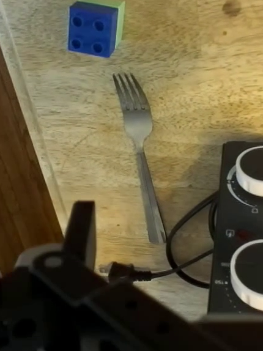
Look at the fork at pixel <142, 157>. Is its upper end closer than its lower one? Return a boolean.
true
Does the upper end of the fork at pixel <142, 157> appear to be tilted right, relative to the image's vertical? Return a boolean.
false
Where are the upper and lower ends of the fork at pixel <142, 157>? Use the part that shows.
<128, 71> and <156, 244>
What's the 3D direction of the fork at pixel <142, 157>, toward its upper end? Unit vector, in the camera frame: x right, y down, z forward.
[-0.15, -0.82, -0.56]
